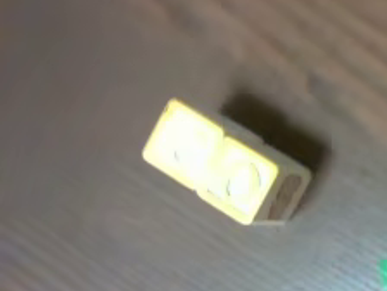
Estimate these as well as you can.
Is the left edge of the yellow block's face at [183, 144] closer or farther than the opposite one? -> Farther.
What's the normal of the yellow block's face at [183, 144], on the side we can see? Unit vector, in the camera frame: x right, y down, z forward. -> x=-0.61, y=-0.13, z=-0.78
